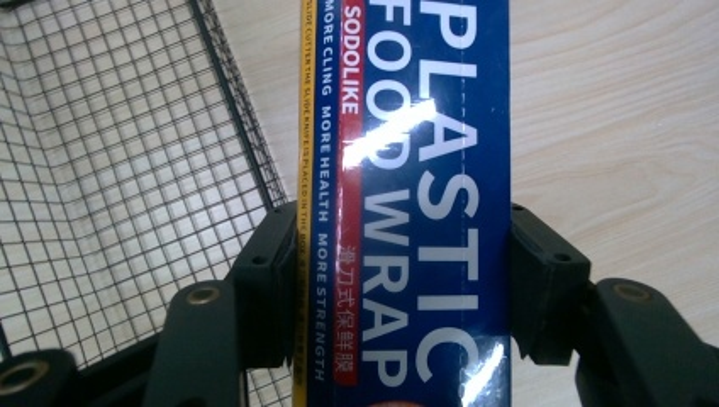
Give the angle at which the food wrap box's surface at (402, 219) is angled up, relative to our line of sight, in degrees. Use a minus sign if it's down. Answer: 3
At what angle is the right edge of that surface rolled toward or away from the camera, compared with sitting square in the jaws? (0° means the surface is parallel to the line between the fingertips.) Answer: Away by 5°
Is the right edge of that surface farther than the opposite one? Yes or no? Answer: Yes
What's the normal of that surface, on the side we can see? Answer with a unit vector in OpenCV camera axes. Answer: x=0.09, y=-0.09, z=-0.99
